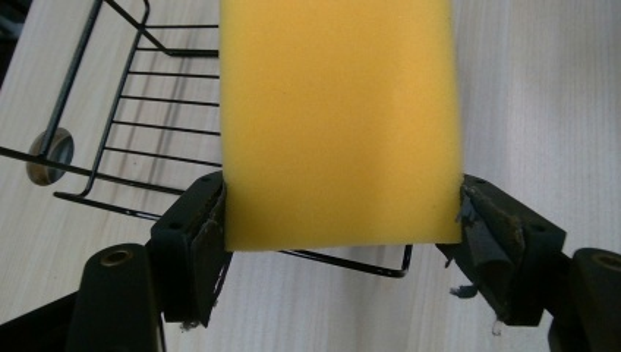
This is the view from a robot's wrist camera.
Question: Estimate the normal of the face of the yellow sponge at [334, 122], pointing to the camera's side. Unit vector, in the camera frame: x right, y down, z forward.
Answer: (-0.02, -0.03, -1.00)

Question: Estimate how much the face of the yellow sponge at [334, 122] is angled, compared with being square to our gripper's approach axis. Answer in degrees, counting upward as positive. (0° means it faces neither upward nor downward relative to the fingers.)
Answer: 20

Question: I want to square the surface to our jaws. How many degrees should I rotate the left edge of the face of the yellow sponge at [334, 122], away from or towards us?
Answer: Turn it 1° towards us

